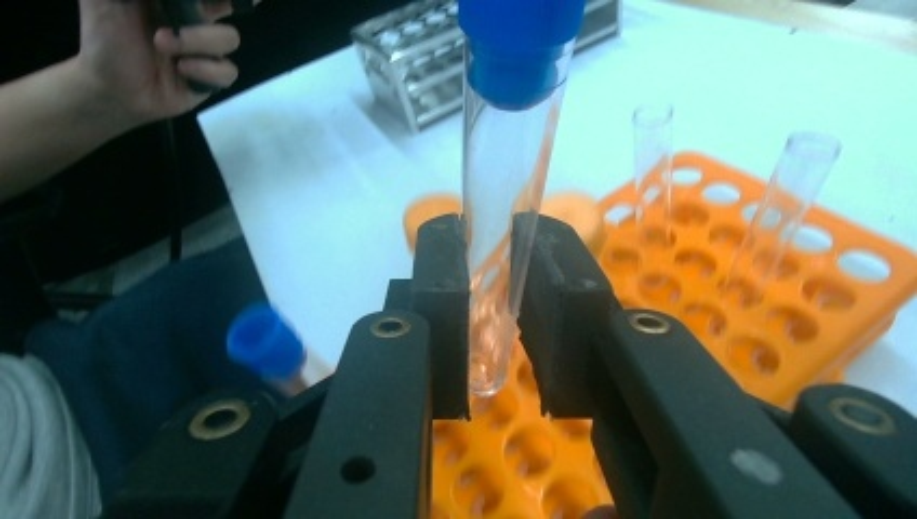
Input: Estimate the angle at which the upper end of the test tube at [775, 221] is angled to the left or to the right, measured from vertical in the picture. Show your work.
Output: Ends: upper [818, 133]; lower [736, 302]
Result: Right by 26°
